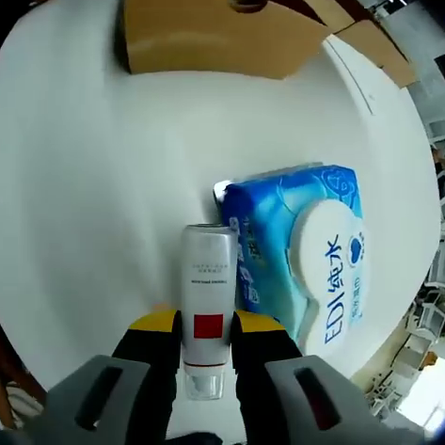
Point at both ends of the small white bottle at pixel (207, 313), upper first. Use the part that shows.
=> (211, 225) and (201, 399)
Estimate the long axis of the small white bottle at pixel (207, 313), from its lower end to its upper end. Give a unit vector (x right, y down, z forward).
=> [0.03, -1.00, 0.06]
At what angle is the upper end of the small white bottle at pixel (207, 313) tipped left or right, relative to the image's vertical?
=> right by 3°
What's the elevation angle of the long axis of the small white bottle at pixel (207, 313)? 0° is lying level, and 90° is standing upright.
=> 4°
